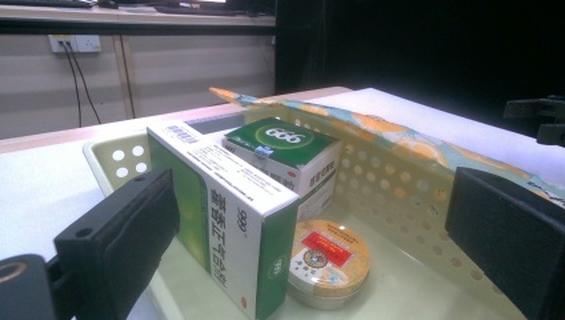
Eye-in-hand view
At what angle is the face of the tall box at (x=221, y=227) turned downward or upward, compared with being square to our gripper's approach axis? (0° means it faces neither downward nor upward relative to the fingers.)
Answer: down by 5°
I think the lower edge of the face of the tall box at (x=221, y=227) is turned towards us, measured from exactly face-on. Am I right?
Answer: no
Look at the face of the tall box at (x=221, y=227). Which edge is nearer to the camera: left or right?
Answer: right
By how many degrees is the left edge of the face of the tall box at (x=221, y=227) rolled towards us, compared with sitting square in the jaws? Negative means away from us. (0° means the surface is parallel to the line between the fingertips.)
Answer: -44
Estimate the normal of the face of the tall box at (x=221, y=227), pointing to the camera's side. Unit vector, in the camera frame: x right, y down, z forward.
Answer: x=-0.69, y=0.27, z=-0.67
